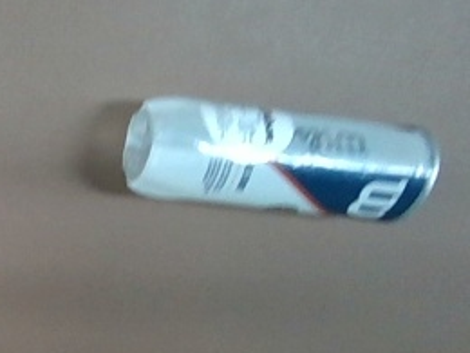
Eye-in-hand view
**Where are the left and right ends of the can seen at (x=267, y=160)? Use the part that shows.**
(x=124, y=144) and (x=436, y=179)

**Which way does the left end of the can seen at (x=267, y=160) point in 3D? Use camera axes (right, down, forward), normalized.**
(-0.90, -0.14, -0.42)

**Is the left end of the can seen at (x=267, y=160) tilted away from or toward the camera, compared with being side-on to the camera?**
toward the camera

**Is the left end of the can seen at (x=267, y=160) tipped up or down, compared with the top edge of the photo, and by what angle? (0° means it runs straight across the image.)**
up by 6°

